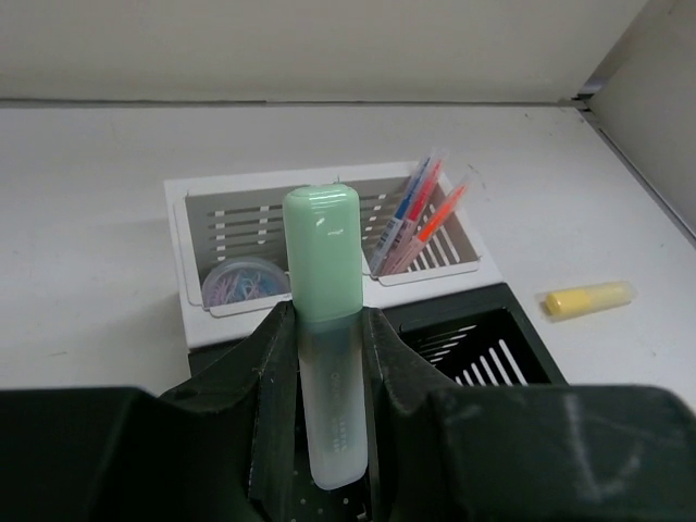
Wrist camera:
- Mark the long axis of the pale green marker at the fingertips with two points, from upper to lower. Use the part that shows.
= (325, 184) and (336, 488)
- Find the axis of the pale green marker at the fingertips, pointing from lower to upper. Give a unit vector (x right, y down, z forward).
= (-0.02, -0.95, -0.32)
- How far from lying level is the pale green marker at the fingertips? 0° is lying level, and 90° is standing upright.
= 51 degrees
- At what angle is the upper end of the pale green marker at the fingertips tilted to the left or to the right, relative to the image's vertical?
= to the left by 2 degrees
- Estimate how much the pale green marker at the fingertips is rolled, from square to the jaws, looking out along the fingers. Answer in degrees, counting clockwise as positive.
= 0
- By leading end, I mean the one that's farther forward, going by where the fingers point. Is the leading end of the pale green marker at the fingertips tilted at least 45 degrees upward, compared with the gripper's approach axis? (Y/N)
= Y
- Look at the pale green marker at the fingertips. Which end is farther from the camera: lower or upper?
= the lower end
